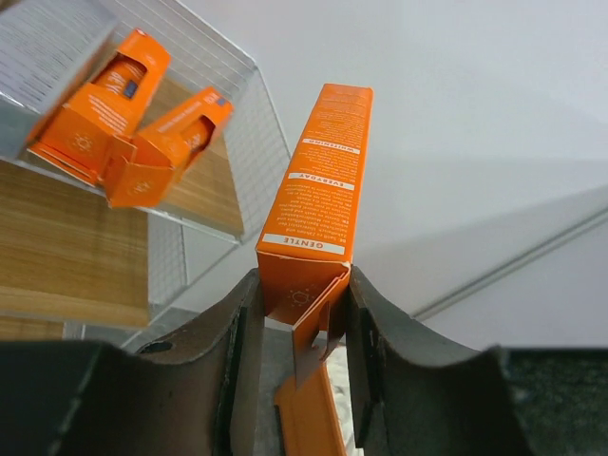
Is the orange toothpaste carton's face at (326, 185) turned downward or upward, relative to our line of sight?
up

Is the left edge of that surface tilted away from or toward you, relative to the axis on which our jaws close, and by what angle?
toward by 5 degrees

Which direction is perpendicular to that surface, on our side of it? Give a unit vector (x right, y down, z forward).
x=0.06, y=-0.69, z=-0.72

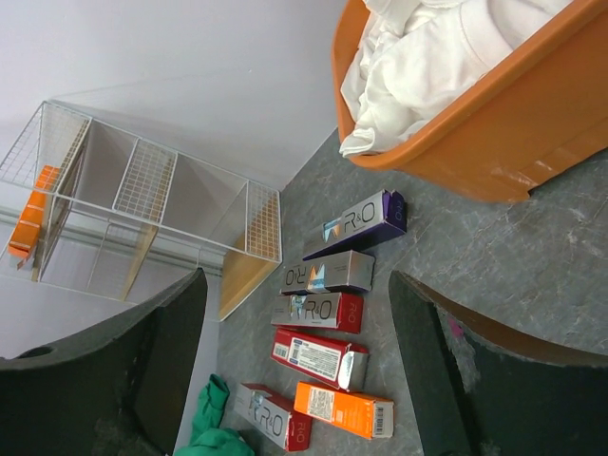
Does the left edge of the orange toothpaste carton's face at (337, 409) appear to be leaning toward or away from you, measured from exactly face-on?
away

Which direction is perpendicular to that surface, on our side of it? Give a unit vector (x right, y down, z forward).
x=-0.84, y=-0.29, z=-0.47

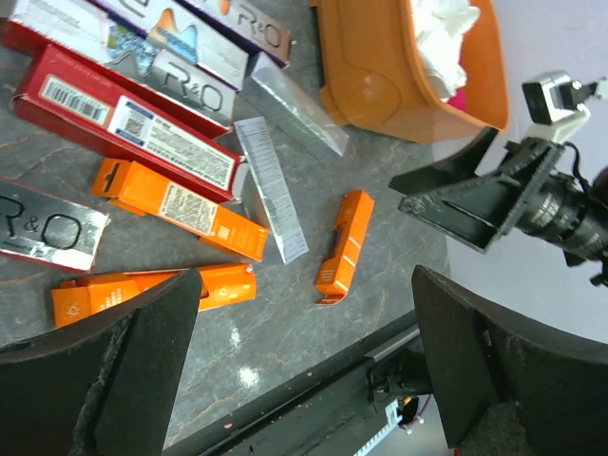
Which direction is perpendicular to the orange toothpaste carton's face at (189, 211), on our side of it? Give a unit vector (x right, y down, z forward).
x=0.71, y=-0.12, z=-0.69

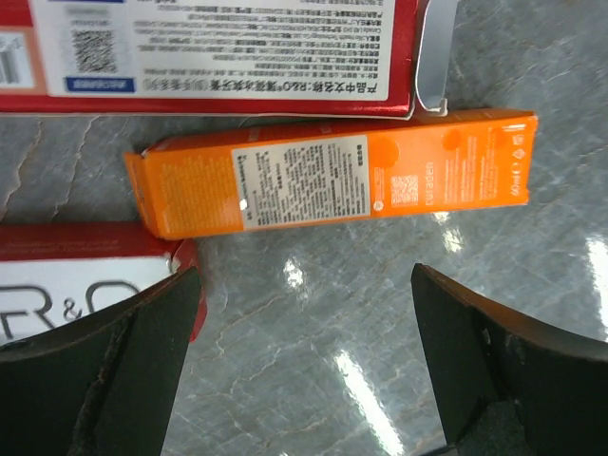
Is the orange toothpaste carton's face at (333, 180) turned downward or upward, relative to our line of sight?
down

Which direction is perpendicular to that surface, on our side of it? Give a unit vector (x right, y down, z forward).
x=0.03, y=0.36, z=-0.93

